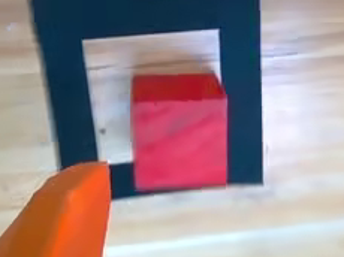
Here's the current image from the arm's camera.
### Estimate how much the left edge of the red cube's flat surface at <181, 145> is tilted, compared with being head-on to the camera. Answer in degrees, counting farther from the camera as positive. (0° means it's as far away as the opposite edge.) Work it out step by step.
Normal (right, down, forward): x=0.08, y=0.32, z=-0.94
Result: -6

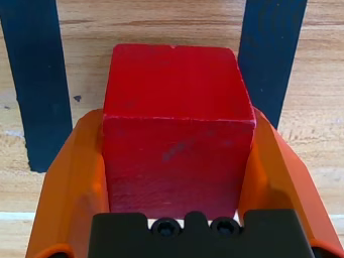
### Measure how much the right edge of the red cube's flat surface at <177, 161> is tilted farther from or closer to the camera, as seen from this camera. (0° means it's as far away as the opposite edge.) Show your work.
Normal (right, down, forward): x=0.05, y=0.66, z=-0.75
Result: farther from the camera by 5 degrees

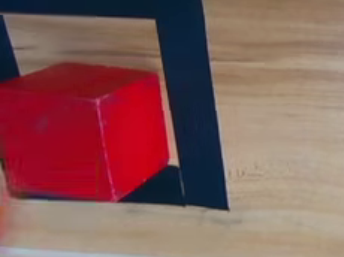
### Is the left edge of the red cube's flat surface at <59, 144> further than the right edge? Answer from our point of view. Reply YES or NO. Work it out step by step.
Normal (right, down, forward): x=-0.50, y=0.27, z=-0.82
Result: YES

